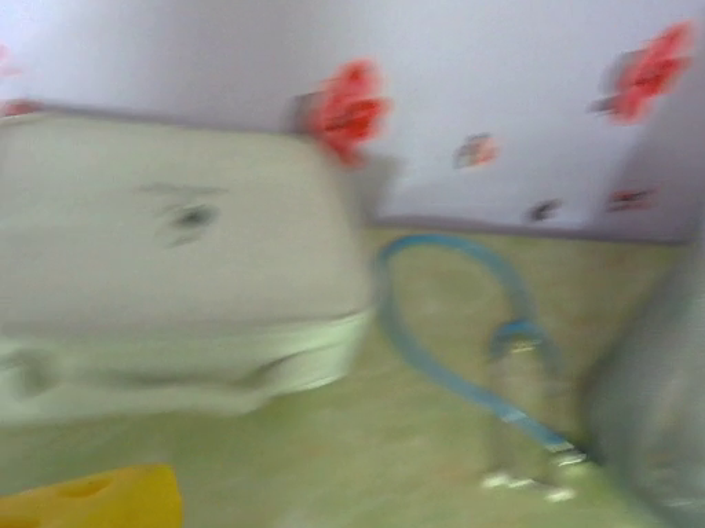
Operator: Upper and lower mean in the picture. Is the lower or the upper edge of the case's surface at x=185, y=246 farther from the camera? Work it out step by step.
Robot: Normal (right, down, forward): [0.23, -0.69, -0.68]
Result: Upper
